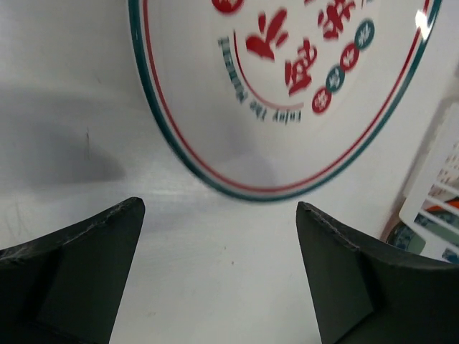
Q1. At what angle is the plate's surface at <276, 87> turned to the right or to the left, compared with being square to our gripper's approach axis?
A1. To the right by 33 deg

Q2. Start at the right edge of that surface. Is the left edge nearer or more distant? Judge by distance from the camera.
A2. Nearer

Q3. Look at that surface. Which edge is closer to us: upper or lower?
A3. The upper edge

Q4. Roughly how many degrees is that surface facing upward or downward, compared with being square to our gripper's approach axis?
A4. Upward by 20 deg

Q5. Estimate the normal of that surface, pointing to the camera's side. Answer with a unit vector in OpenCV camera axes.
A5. [0.50, 0.44, -0.74]

